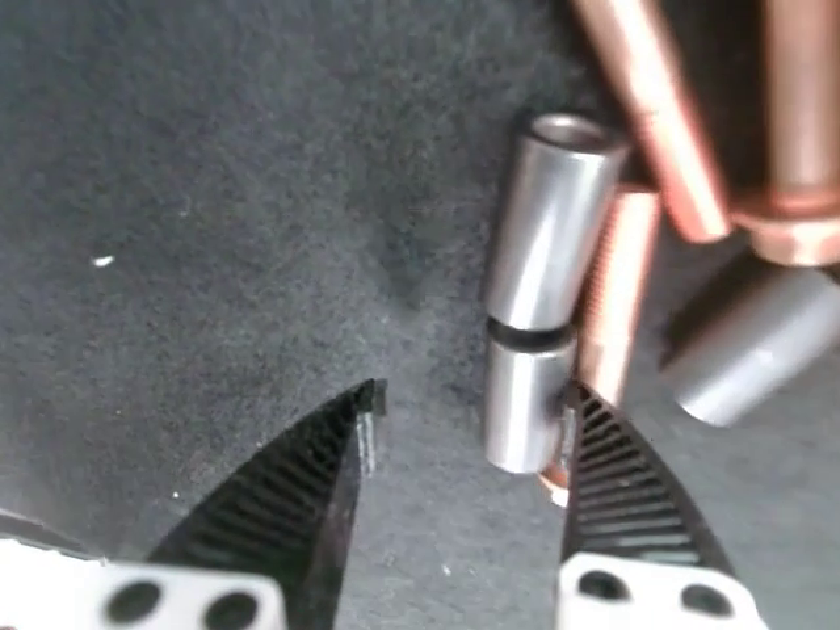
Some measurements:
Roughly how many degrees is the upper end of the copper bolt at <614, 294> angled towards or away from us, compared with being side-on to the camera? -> 32° towards
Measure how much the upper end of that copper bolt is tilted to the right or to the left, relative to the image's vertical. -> 12° right
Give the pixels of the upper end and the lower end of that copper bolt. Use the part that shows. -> <638, 186> and <591, 399>
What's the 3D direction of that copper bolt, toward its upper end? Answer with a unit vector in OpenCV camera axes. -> (0.00, -0.82, -0.57)
